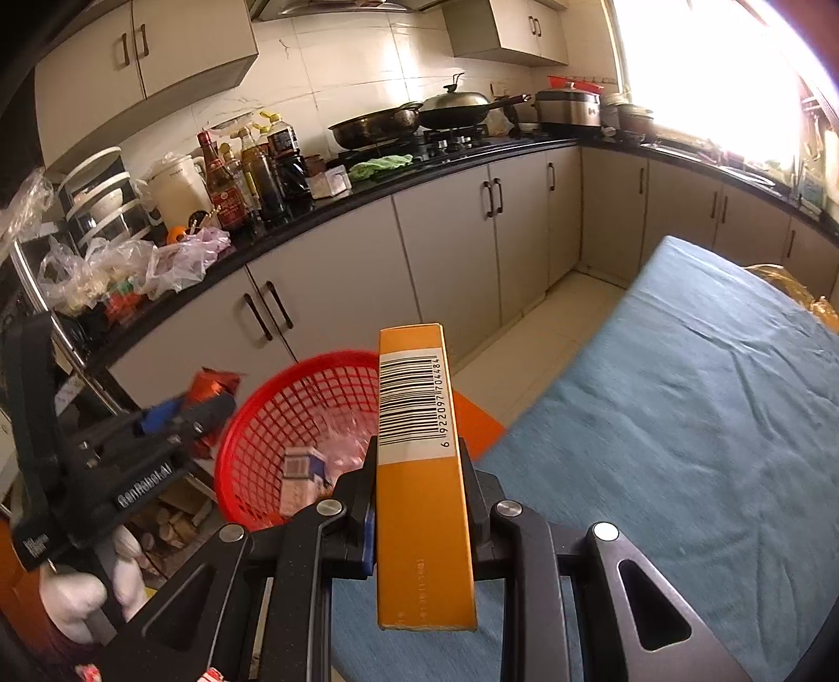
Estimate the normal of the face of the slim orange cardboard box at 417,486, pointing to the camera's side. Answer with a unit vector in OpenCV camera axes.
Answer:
(-0.10, -0.70, -0.70)
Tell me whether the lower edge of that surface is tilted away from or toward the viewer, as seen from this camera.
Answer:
toward
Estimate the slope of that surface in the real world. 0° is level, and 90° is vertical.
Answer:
6 deg
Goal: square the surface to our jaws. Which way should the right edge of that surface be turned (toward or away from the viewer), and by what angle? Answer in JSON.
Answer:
{"turn": "away", "degrees": 7}
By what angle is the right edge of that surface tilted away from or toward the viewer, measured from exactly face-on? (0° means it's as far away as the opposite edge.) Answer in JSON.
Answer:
{"direction": "toward", "degrees": 7}
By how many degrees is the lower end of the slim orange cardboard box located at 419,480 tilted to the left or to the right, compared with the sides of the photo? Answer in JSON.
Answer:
{"direction": "right", "degrees": 3}
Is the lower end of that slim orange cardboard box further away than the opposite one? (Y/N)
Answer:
N
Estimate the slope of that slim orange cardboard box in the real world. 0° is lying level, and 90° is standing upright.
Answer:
5 deg
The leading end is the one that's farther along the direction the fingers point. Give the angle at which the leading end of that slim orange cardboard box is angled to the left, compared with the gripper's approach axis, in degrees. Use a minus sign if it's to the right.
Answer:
2
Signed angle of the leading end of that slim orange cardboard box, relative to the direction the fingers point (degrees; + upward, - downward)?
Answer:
33
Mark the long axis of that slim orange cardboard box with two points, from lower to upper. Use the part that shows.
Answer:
426,633 and 412,325
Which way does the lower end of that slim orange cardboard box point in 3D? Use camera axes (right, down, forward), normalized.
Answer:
(0.05, 0.70, -0.71)
